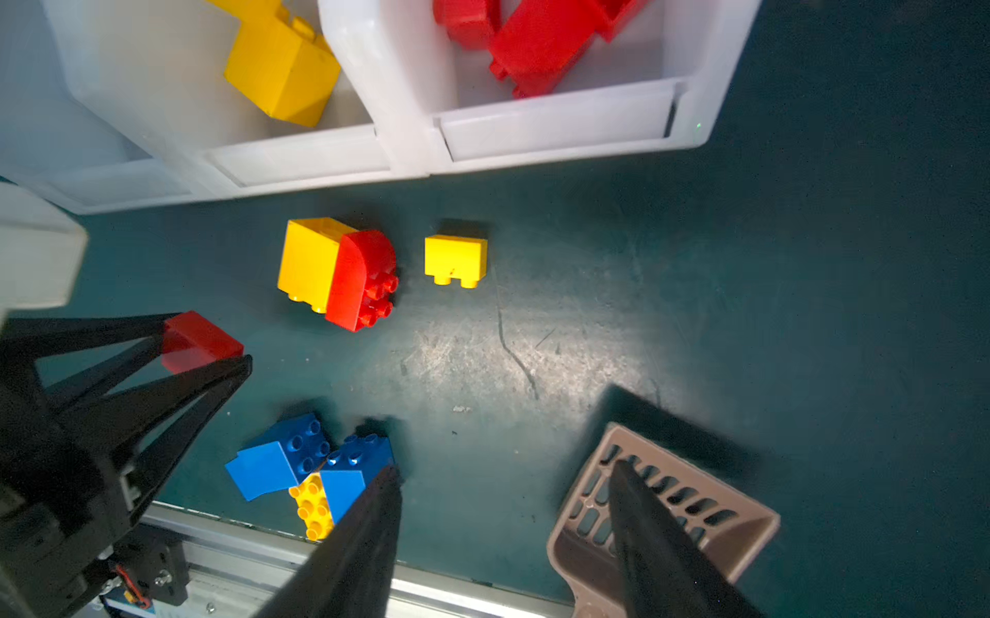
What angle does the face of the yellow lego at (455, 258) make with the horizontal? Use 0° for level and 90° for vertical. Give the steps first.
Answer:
Normal (right, down, forward): [-0.19, 0.27, -0.95]
Up: [-0.22, 0.26, -0.94]
Result: 2°
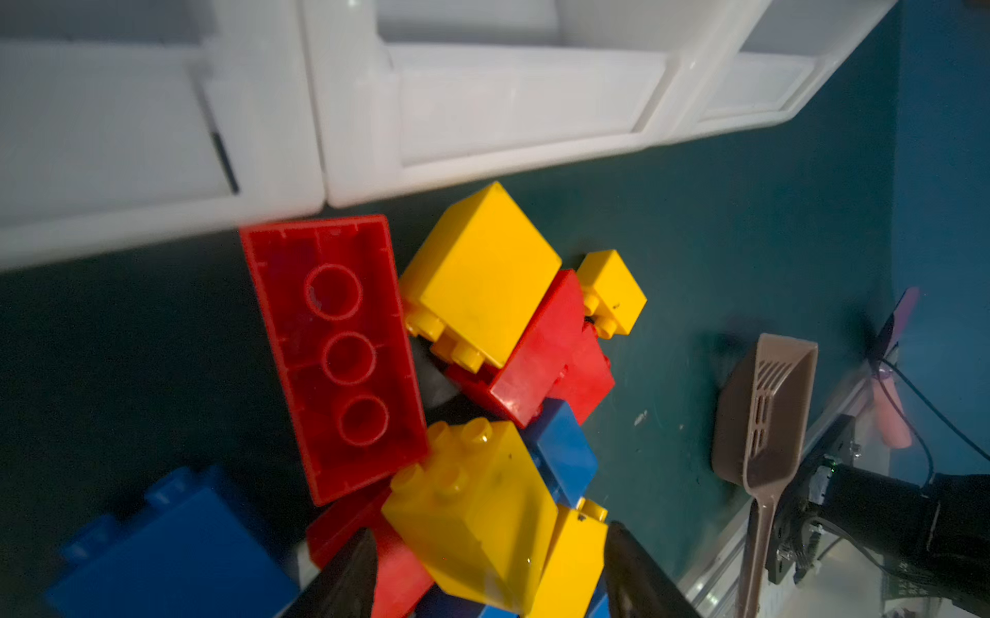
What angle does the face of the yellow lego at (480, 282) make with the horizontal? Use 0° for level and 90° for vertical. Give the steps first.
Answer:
Normal (right, down, forward): [0.50, 0.04, -0.87]
Up: [0.53, 0.05, -0.85]
Result: 2°
